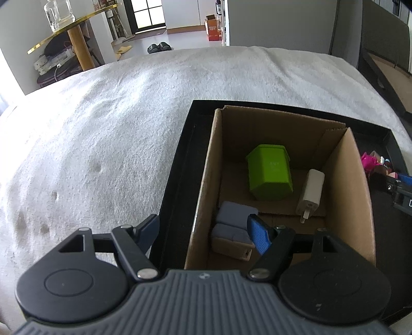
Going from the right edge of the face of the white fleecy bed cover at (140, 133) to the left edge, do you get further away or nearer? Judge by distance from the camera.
Further away.
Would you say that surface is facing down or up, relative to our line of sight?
Up.
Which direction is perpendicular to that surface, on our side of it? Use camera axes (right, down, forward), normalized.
[-0.09, -0.60, -0.79]
